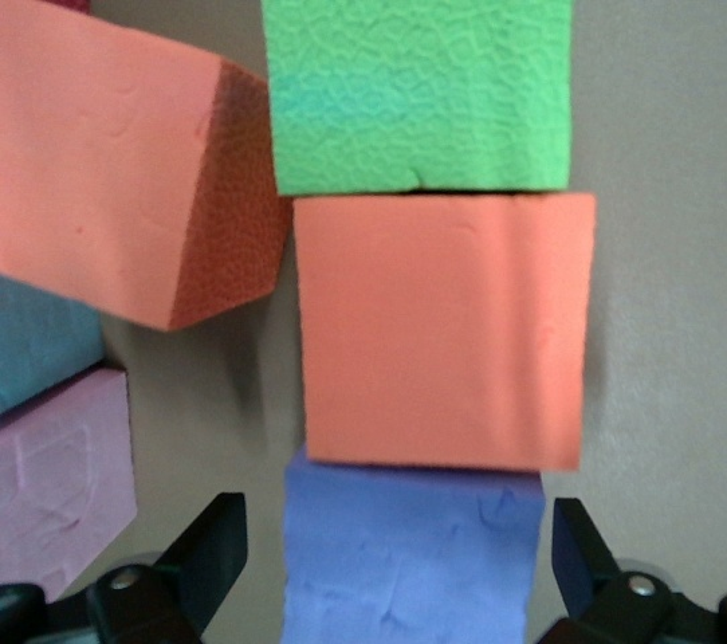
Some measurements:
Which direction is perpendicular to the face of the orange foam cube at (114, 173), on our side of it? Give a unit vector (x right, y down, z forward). [-0.23, 0.20, -0.95]
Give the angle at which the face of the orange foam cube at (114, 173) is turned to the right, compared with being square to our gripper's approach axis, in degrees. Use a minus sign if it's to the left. -6
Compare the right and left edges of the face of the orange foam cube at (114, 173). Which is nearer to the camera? Right
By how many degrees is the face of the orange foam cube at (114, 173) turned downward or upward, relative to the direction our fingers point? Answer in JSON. {"direction": "down", "degrees": 7}
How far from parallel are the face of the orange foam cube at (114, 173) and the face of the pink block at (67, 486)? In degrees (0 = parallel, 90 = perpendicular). 88°
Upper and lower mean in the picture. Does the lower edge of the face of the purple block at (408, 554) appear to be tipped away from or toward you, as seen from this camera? Away
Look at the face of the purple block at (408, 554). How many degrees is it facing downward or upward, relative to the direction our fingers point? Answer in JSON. {"direction": "down", "degrees": 7}
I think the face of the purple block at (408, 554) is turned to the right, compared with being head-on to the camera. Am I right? No
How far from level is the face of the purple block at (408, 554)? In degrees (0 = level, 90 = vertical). 1°
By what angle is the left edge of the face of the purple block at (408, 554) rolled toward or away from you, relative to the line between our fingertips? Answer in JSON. {"direction": "away", "degrees": 6}
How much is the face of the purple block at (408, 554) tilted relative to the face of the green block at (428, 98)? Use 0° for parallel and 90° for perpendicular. 2°
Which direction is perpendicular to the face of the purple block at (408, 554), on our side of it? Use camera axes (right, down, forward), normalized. [-0.24, 0.21, -0.95]
